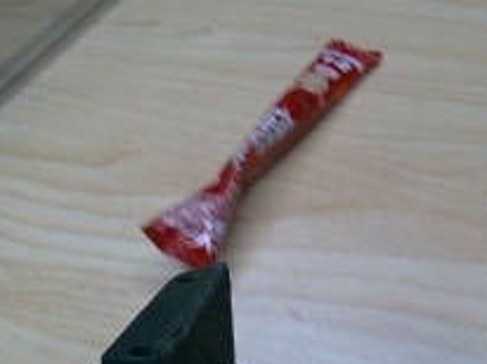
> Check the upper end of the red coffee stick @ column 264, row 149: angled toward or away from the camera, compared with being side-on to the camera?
away from the camera
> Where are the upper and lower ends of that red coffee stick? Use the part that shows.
column 364, row 36 and column 170, row 257
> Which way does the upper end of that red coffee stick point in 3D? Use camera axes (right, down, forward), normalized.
x=0.51, y=-0.59, z=0.62
